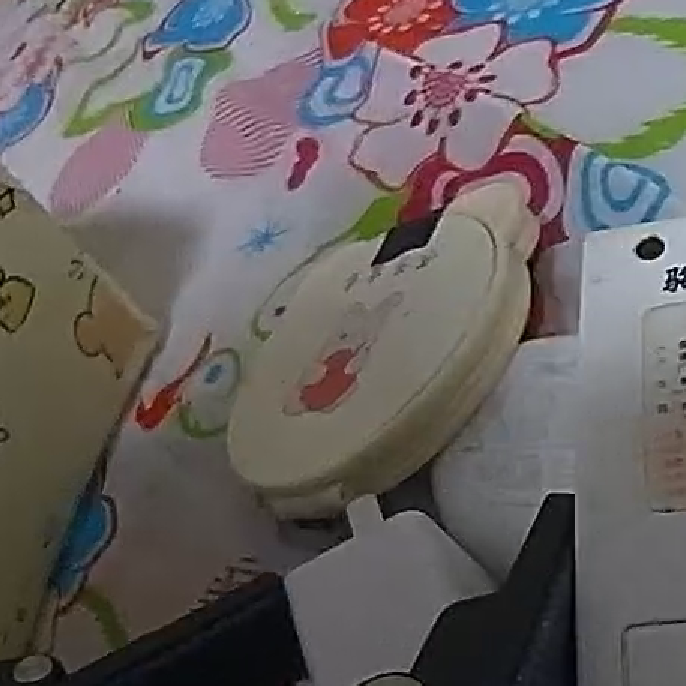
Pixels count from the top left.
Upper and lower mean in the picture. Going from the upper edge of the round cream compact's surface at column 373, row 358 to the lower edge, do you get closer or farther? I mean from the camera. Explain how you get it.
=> Normal (right, down, forward): x=-0.63, y=-0.64, z=-0.44
Result: Closer
